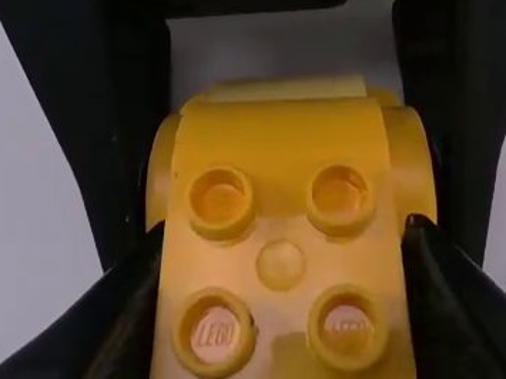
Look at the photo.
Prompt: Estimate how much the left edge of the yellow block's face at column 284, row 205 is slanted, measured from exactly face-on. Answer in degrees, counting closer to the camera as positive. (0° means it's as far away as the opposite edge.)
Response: -4

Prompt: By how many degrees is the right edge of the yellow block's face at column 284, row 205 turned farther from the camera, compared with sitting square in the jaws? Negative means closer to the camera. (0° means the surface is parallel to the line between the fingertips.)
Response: -2

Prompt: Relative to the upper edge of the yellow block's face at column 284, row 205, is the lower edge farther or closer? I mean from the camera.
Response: Closer

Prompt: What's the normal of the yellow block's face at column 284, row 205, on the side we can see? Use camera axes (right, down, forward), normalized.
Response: x=-0.11, y=-0.41, z=-0.91

